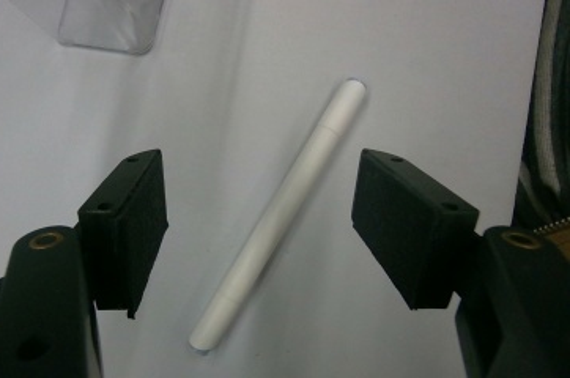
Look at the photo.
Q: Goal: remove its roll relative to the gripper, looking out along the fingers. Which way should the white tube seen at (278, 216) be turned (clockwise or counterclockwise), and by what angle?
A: Turn it counterclockwise by 31 deg.
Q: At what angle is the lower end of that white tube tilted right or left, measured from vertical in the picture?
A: Left by 31 deg.
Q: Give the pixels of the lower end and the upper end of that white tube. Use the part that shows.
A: (198, 351) and (358, 81)
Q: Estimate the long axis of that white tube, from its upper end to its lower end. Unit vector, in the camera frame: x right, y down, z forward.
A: [-0.50, 0.86, -0.04]
